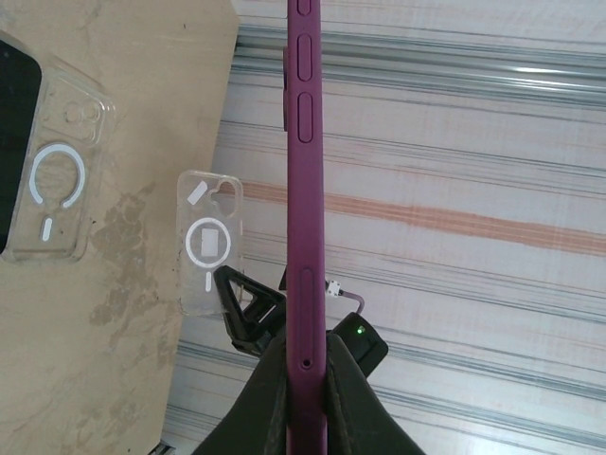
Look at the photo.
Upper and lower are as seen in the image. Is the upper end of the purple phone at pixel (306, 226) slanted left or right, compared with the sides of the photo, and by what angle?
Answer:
0°
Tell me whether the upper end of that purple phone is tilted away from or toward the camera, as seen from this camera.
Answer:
away from the camera
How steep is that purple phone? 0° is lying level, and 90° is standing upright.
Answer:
11°
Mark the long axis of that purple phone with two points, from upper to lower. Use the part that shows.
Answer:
(307, 0) and (304, 454)
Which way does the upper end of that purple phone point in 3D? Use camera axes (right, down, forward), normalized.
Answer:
x=0.01, y=-0.99, z=0.15
